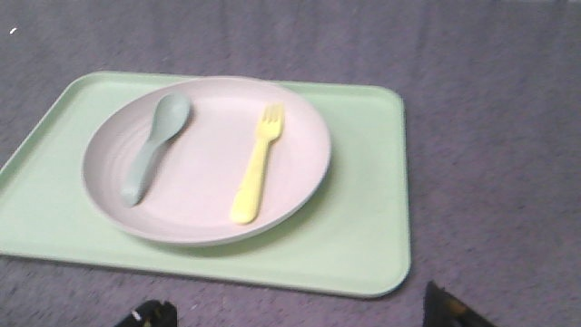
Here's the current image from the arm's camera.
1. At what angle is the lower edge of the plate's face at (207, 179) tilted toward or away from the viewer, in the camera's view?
toward by 44 degrees
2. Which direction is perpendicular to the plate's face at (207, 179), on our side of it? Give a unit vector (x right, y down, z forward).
x=-0.05, y=-0.72, z=-0.70
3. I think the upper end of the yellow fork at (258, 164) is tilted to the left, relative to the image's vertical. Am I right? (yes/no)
no
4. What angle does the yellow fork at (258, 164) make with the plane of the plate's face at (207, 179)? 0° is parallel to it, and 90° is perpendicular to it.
1 degree
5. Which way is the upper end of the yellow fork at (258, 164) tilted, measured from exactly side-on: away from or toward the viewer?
away
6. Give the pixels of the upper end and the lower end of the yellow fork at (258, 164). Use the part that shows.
(275, 102) and (240, 224)
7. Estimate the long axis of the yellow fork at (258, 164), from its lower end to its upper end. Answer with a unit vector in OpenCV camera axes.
x=0.15, y=-0.68, z=0.72
